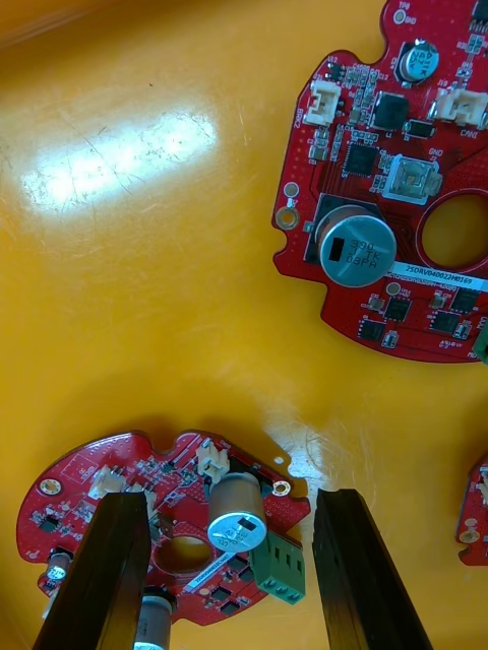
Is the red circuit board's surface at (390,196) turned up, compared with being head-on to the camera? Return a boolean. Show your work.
Normal (right, down, forward): (-0.08, 0.46, -0.88)
Result: False

